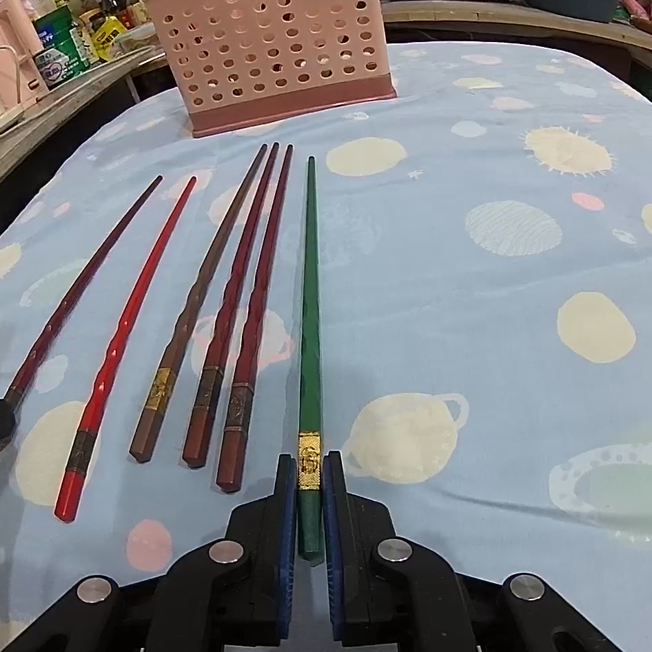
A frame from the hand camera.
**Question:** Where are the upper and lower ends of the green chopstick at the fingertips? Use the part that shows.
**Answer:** 311,157 and 308,564

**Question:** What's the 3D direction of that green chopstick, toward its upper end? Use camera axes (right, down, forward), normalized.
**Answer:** (-0.02, -0.71, 0.70)

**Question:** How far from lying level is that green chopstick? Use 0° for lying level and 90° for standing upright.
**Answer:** 3 deg

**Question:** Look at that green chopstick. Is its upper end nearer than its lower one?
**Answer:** no

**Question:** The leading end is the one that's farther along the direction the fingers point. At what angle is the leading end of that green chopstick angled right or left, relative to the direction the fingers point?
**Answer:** 0 deg

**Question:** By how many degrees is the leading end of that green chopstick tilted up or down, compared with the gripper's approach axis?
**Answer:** 36 deg up

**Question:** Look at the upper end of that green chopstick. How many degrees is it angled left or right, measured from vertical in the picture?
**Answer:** 0 deg

